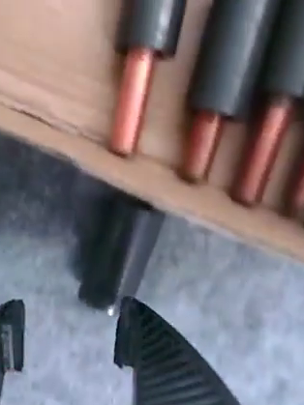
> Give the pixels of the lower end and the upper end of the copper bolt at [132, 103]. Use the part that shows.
[122, 155] and [143, 48]
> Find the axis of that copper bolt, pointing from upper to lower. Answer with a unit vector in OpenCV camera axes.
[-0.20, 0.97, 0.10]
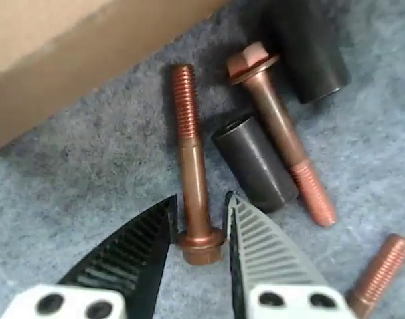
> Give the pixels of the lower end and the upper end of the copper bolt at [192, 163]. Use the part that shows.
[203, 264] and [180, 63]
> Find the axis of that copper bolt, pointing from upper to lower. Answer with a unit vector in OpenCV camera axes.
[0.11, 0.99, 0.09]
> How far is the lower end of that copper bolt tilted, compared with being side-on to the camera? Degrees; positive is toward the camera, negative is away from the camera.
-7
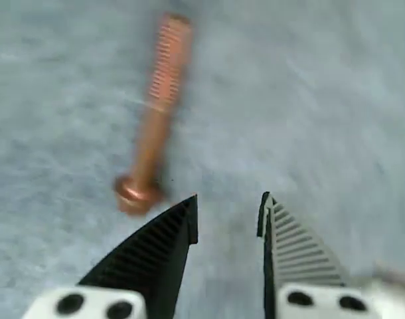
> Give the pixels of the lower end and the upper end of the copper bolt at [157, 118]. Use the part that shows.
[133, 215] and [182, 15]
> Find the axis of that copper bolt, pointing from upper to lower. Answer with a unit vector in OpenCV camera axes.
[-0.29, 0.83, 0.47]
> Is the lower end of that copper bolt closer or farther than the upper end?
Farther.
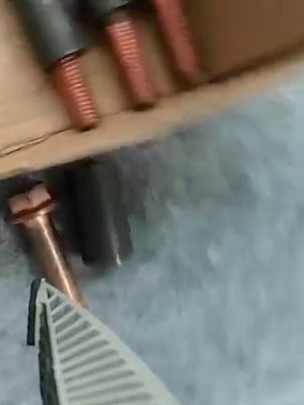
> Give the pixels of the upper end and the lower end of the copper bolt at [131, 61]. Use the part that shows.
[114, 12] and [146, 108]
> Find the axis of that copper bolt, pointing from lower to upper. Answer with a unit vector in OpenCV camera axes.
[-0.31, -0.93, -0.20]
